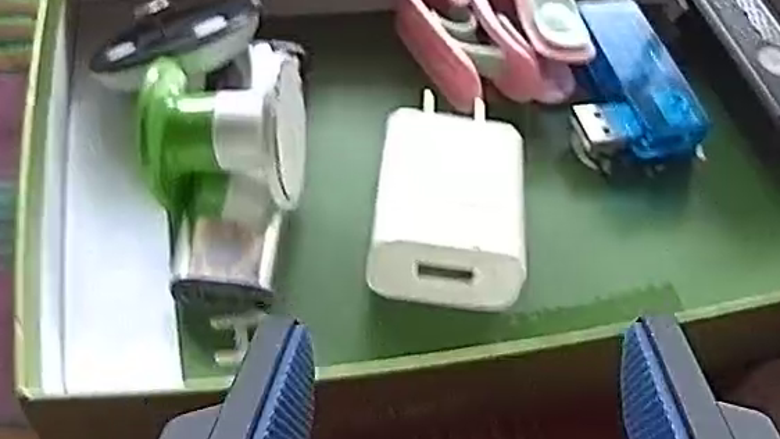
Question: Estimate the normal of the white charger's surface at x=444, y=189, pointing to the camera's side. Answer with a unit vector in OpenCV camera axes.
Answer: x=0.11, y=-0.61, z=-0.78

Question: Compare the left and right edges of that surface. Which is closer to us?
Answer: Left

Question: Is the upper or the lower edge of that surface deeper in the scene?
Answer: Upper

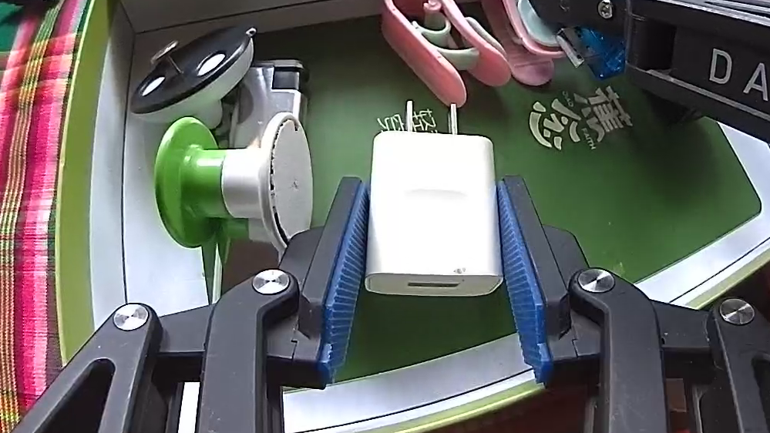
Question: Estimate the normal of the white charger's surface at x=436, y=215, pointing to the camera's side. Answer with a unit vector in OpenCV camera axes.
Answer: x=0.02, y=-0.38, z=-0.93

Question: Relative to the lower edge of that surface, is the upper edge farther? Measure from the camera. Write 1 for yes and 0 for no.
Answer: 1

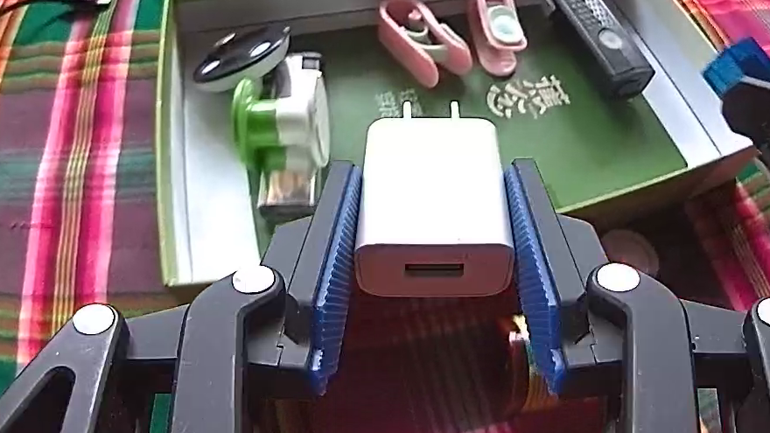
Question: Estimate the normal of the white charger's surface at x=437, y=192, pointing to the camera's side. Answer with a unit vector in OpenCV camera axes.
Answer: x=-0.06, y=-0.59, z=-0.81

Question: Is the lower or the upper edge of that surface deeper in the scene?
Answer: Upper

